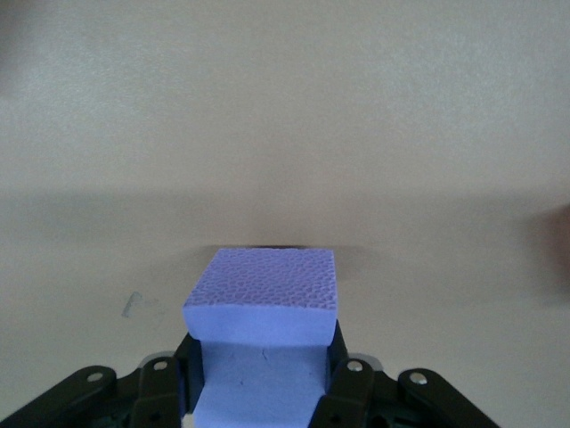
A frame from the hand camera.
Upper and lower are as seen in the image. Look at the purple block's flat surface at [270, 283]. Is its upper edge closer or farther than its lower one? Farther.
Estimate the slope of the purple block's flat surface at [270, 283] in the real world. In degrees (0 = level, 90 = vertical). 87 deg.
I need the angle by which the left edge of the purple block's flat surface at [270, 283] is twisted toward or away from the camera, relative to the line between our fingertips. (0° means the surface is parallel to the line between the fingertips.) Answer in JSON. {"direction": "toward", "degrees": 2}
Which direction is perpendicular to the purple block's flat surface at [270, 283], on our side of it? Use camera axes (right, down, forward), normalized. x=0.01, y=-0.97, z=-0.25
